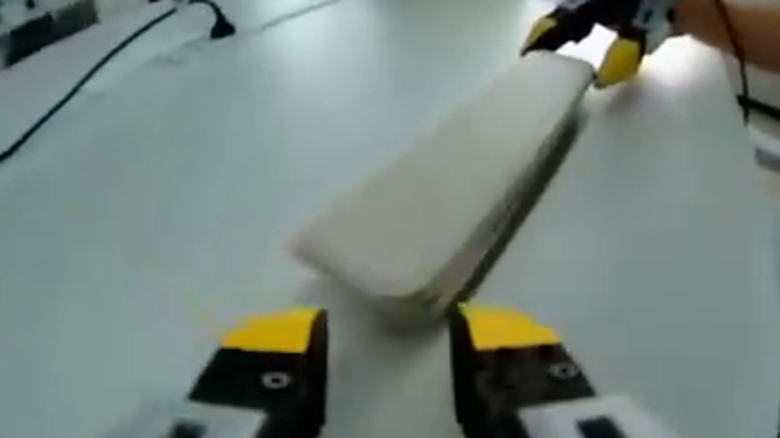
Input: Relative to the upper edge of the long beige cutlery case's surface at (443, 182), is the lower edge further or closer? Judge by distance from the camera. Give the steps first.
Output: Normal (right, down, forward): (-0.05, -0.71, -0.70)
Result: closer
